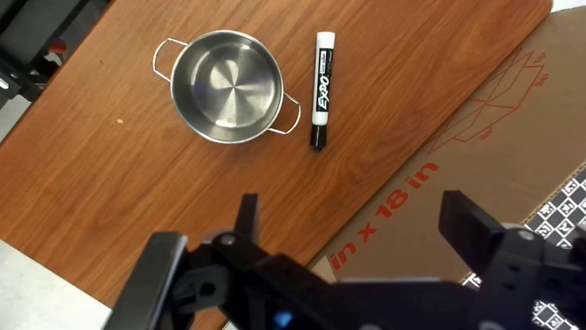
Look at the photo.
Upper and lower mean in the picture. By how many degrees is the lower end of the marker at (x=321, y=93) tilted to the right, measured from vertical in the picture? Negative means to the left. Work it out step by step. Ends: lower (x=317, y=151); upper (x=326, y=31)
Result: -4
